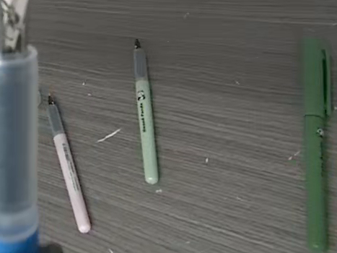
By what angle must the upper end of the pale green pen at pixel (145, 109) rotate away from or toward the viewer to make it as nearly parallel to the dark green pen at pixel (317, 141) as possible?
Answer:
turn it toward the viewer by 6°
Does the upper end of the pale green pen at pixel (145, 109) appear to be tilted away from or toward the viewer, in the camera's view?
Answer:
away from the viewer
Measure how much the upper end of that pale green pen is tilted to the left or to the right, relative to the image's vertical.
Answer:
to the left by 6°
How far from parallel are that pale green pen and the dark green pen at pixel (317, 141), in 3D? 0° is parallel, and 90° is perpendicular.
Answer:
16°
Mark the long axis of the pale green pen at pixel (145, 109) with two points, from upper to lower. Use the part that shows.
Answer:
(138, 39) and (153, 184)
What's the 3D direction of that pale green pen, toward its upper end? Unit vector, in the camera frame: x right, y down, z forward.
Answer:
(-0.09, -0.92, 0.39)
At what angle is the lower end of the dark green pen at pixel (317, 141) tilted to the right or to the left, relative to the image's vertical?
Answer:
0°
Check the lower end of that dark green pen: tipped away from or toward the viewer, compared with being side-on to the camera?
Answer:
toward the viewer
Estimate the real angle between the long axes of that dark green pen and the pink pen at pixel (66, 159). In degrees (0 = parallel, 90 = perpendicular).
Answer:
34°
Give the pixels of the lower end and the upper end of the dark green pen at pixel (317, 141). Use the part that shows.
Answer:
(317, 251) and (316, 39)
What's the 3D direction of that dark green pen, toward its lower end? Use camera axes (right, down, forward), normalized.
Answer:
(-0.17, 0.94, -0.30)
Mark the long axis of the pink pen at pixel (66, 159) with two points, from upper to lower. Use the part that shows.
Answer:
(47, 92) and (85, 233)
